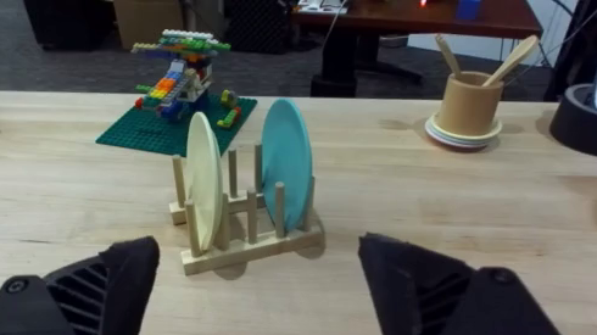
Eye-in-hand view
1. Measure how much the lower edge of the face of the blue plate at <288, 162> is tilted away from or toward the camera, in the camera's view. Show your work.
Normal (right, down, forward): x=-0.92, y=0.01, z=-0.38
Result: away by 1°
